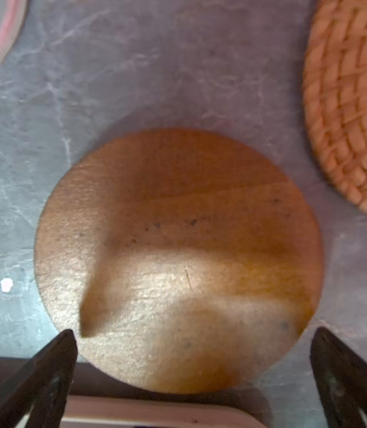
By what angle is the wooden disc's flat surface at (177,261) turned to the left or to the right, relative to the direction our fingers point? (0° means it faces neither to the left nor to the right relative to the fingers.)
Left by 1 degree.
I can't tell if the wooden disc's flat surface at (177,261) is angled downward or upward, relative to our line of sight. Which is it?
Down.
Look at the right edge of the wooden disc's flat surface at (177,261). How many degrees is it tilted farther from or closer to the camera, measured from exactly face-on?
Closer by 5 degrees.
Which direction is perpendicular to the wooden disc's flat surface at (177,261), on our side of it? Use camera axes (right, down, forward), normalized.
(-0.06, 0.36, -0.93)
